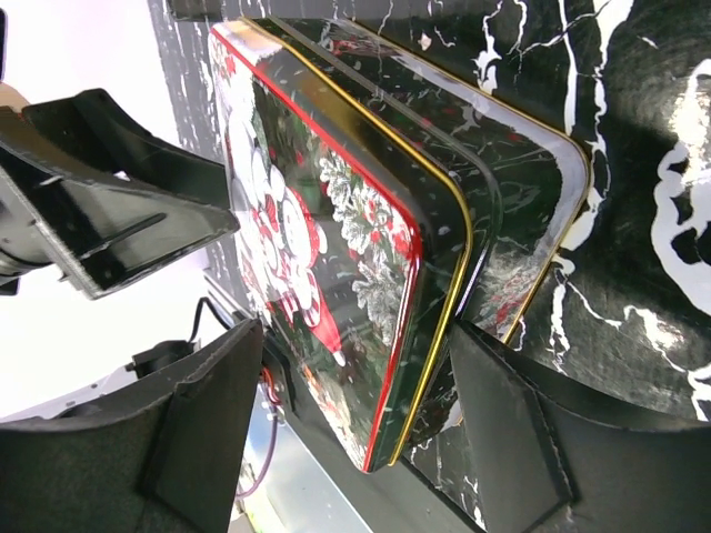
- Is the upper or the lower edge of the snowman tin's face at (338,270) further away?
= Lower
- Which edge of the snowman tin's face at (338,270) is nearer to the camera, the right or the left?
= Right
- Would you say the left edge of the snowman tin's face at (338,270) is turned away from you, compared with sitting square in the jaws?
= Yes
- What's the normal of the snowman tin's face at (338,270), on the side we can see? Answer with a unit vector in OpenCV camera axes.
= [-0.84, 0.30, -0.45]
